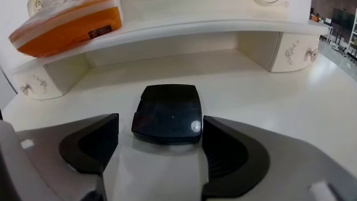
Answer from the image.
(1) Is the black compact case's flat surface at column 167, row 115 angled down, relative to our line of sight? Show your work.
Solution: Normal (right, down, forward): x=-0.03, y=-0.62, z=-0.79
Result: no
